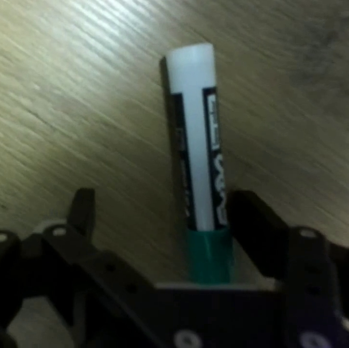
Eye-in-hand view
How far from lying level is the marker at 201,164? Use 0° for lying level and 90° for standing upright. 3°
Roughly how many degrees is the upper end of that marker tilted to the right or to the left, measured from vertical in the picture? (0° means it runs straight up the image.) 5° to the left
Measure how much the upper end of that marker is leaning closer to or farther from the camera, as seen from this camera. 8° closer to the camera
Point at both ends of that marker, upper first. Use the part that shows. 190,45 and 212,283
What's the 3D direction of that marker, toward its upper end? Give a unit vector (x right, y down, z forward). x=-0.10, y=-0.99, z=-0.14
